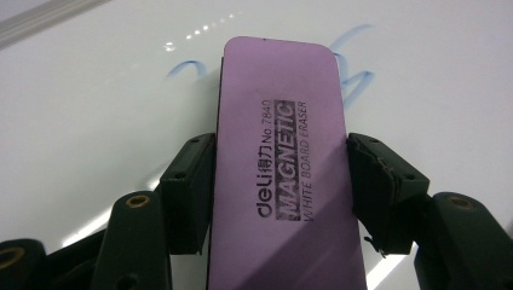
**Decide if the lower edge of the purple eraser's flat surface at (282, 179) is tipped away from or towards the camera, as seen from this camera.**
towards the camera

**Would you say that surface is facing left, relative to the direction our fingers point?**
no

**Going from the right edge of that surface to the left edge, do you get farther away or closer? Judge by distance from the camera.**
closer

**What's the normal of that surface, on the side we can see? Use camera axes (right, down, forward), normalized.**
[0.11, -0.37, -0.92]

